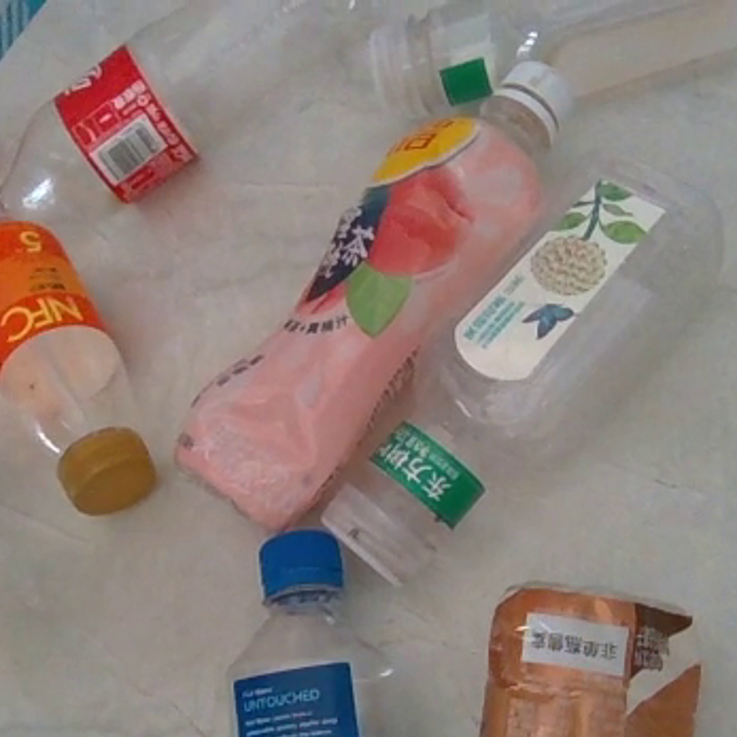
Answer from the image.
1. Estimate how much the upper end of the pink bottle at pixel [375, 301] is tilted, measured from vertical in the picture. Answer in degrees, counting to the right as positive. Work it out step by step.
Ends: upper [555, 72]; lower [221, 497]
Result: 38
